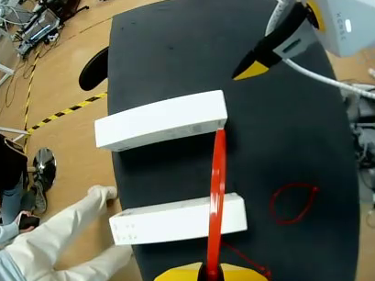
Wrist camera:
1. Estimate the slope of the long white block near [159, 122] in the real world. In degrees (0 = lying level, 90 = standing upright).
2°
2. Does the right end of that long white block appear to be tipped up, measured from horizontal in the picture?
yes
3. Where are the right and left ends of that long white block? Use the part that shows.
[226, 109] and [95, 140]
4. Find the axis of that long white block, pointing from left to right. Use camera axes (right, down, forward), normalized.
x=0.98, y=-0.19, z=-0.05
